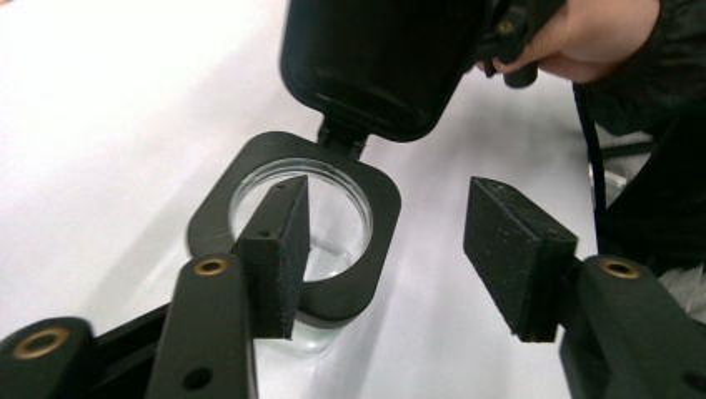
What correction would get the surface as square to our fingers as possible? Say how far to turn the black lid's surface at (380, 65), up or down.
turn it up by 23°
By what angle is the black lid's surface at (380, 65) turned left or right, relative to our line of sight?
left by 12°
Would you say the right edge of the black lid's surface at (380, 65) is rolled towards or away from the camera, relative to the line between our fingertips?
towards the camera
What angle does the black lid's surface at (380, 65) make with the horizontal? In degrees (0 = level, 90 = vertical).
81°
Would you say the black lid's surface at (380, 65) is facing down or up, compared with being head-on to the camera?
down
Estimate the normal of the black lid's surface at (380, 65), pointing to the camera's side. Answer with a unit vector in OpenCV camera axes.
[-0.26, 0.64, -0.72]
